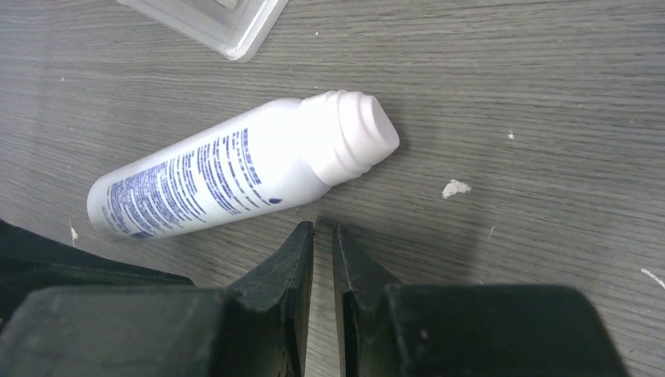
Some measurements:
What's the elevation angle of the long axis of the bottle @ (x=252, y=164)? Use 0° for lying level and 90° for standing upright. 4°
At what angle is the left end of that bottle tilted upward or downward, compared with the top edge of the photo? Down by 20°
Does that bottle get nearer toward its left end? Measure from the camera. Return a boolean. False
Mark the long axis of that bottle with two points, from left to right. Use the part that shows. (x=91, y=221) and (x=391, y=115)
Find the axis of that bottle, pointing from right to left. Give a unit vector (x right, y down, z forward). [-0.89, 0.25, 0.38]
